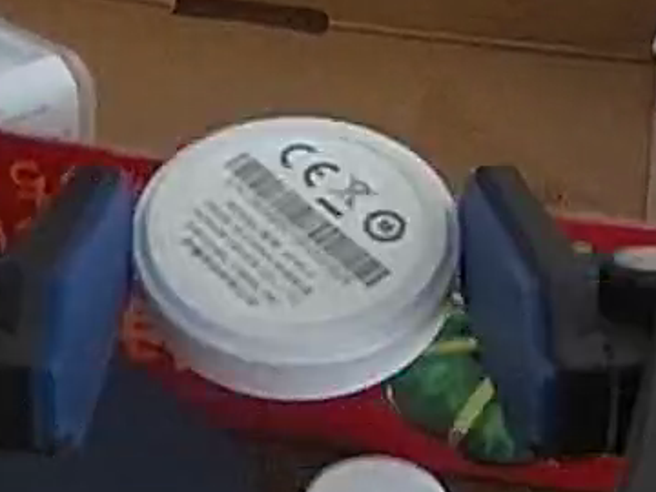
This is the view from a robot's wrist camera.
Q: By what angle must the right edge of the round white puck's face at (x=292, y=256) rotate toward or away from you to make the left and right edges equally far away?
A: Turn it away from me by 5°
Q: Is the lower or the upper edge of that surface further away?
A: Upper
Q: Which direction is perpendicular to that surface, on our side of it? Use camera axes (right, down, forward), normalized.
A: x=-0.06, y=-0.61, z=-0.79
